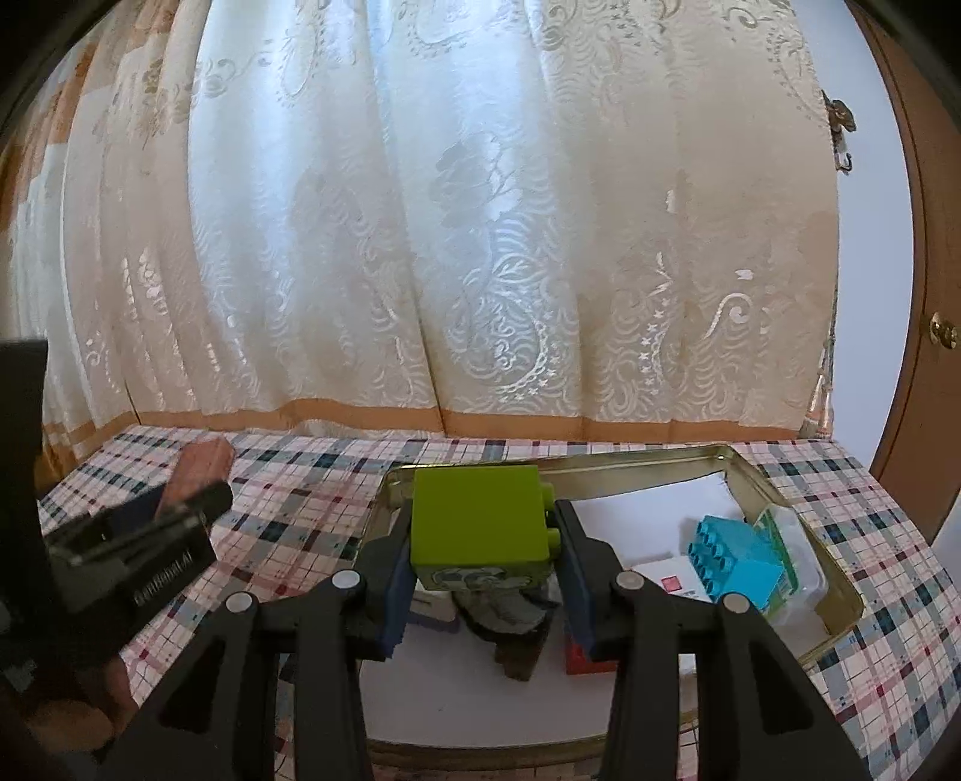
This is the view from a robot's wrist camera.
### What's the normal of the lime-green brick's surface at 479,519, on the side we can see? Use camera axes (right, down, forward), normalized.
(0.01, -0.67, -0.74)

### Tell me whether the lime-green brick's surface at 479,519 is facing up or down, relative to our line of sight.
up

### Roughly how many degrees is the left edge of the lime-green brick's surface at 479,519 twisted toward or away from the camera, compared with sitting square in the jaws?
toward the camera by 1°

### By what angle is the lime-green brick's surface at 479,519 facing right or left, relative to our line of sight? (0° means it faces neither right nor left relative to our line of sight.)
0°

